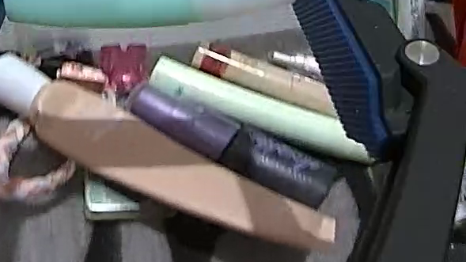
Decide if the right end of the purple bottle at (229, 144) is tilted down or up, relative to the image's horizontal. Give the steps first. Ends: right (330, 189); left (131, 91)
Result: Down
